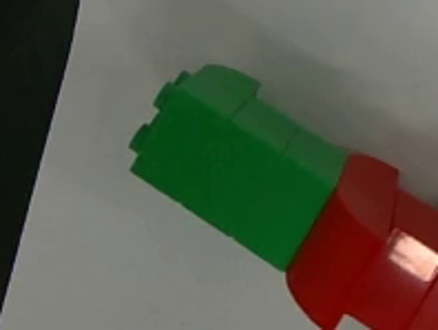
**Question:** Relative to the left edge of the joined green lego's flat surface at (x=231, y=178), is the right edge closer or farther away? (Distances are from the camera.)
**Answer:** closer

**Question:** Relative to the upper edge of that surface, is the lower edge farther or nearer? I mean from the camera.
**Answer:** farther

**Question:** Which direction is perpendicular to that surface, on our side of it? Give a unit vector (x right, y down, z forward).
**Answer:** (-0.30, 0.23, -0.93)

